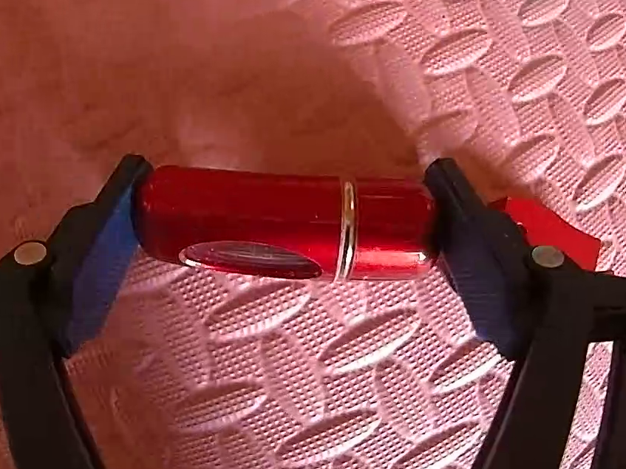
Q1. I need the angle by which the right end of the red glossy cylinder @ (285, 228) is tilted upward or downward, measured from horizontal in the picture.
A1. 6 deg downward

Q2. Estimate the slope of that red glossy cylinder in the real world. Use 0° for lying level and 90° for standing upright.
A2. 4 deg

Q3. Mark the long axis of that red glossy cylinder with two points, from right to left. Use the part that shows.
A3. (435, 236) and (135, 206)

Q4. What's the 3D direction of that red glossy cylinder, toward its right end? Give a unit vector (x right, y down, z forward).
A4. x=1.00, y=0.09, z=0.02

